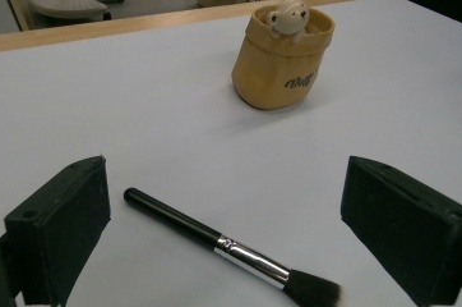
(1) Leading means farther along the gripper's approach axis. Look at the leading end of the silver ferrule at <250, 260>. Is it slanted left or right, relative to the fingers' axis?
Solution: left
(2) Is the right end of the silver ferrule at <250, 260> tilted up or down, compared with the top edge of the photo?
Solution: down
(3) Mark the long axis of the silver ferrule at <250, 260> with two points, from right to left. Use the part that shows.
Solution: <287, 279> and <216, 242>
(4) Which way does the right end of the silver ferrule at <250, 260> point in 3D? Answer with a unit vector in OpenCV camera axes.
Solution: (0.90, 0.39, -0.18)
